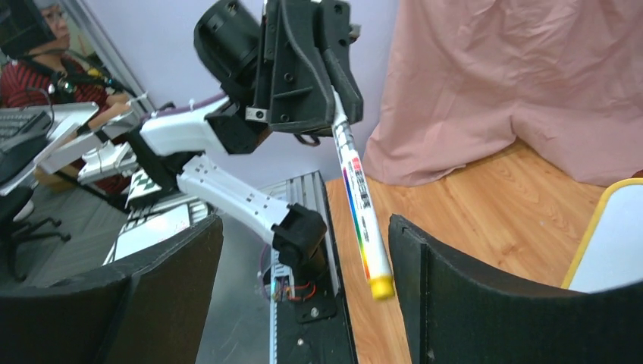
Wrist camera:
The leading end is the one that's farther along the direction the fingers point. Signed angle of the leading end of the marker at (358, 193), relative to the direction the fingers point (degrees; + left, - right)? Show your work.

Ends: upper (332, 92); lower (385, 299)
Axis, lower to upper (right, down, forward): (-0.12, -0.75, 0.65)
Fingers: (0.00, -0.77, 0.64)
Result: 7

